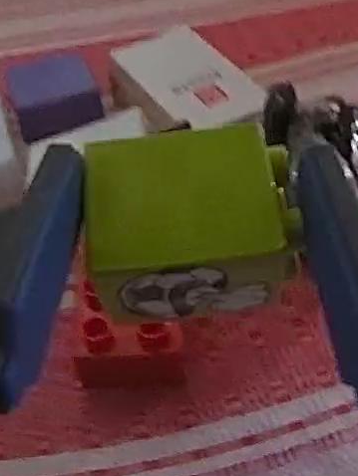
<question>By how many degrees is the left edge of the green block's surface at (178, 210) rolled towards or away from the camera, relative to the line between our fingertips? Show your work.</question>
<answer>Normal (right, down, forward): [-0.04, -0.44, -0.90]
Line between the fingertips: [1.00, 0.00, 0.00]
Result: Away by 2°.</answer>
